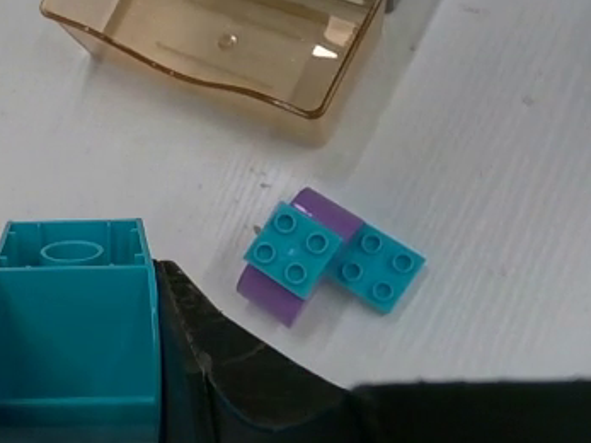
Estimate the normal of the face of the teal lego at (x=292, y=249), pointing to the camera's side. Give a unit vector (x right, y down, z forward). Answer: x=-0.04, y=-0.14, z=-0.99
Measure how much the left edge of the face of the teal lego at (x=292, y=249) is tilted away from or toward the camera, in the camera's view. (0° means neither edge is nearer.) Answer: away from the camera by 3 deg
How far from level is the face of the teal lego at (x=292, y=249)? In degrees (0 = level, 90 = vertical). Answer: 3 deg
